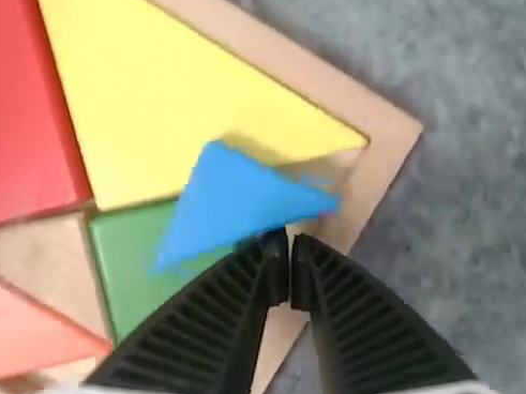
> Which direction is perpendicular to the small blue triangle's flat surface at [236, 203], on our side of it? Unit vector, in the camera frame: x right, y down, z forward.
(-0.04, 0.11, -0.99)
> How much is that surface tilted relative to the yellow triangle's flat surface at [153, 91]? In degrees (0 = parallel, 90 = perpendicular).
2 degrees.
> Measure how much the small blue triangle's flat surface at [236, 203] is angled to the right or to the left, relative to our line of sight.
Left by 5 degrees.
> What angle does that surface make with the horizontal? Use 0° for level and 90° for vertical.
3 degrees.
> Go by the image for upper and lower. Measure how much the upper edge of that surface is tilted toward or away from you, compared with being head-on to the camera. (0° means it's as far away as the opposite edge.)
Toward by 7 degrees.
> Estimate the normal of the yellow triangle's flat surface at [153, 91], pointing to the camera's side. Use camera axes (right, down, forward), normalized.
(-0.05, 0.15, -0.99)
